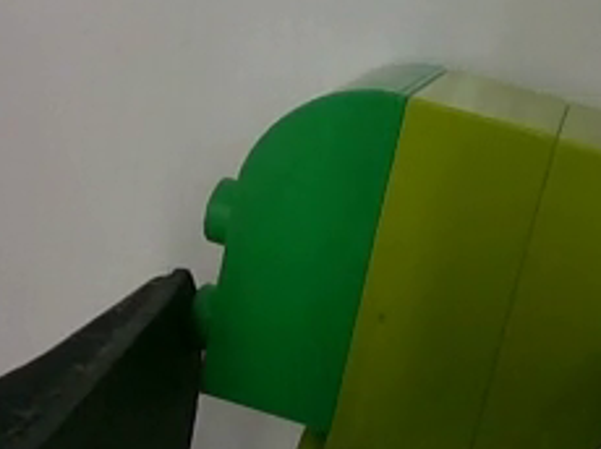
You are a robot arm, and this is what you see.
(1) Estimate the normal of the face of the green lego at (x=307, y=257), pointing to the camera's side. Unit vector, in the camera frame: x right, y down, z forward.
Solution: (-0.30, 0.23, -0.93)
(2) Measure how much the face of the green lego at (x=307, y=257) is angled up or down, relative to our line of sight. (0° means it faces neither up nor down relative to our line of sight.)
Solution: 16 deg down
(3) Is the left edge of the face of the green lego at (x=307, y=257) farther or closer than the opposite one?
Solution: farther
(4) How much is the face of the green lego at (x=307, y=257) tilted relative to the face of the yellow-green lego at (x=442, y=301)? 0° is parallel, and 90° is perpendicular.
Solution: 3 deg
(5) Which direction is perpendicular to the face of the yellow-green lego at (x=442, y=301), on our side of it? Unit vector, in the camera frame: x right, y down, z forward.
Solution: (-0.26, 0.26, -0.93)
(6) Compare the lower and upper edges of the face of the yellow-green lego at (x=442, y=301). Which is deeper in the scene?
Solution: the lower edge
